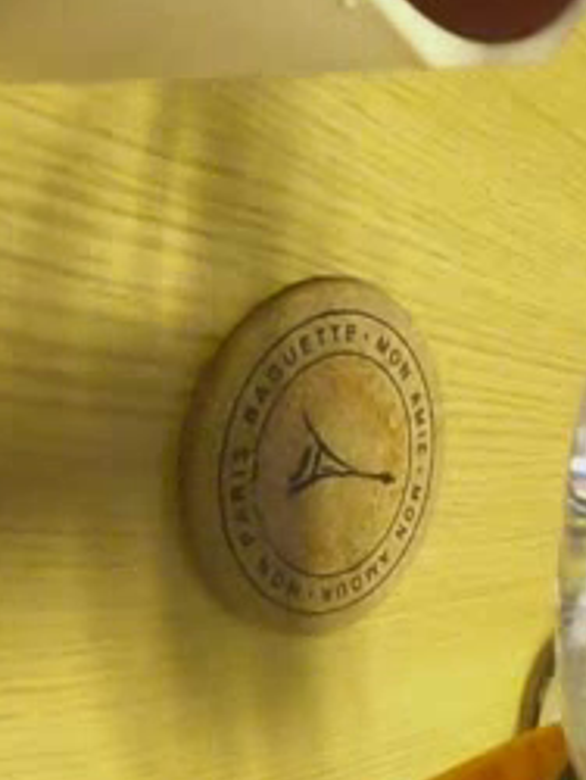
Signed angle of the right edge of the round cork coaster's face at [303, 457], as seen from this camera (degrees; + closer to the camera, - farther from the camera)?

-44

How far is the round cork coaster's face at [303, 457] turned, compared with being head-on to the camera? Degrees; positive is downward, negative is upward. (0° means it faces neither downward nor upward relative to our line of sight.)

6

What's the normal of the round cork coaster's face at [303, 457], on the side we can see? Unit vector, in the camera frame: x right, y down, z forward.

(0.68, 0.04, -0.73)

